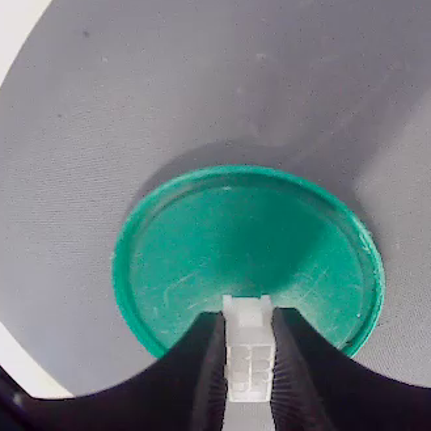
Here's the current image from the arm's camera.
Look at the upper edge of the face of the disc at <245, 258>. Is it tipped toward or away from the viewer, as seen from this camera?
Toward the viewer.
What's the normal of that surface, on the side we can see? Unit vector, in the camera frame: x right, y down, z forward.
[-0.20, 0.22, -0.96]
